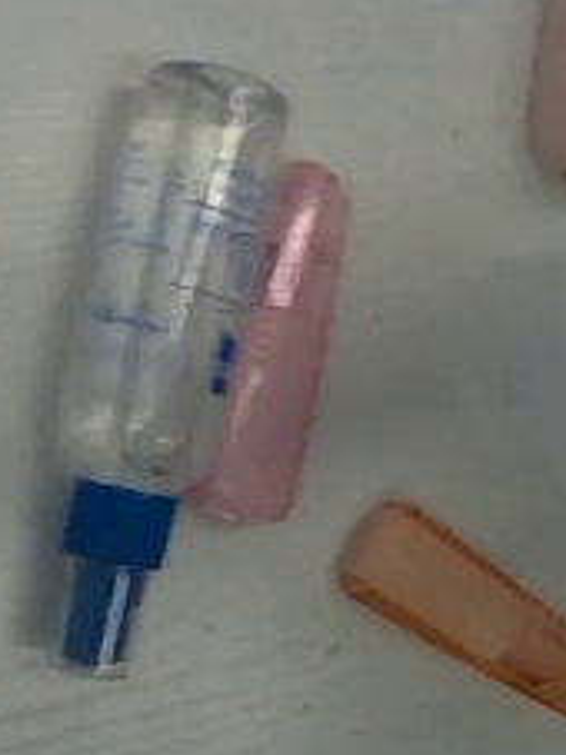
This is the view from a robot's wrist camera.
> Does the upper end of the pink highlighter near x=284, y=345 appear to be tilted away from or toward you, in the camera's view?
away
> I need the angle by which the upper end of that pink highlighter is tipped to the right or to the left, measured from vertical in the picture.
11° right
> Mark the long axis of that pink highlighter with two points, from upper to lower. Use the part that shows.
x=320, y=164 and x=249, y=524
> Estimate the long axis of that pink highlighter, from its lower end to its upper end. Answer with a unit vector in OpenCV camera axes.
x=0.19, y=-0.97, z=0.18
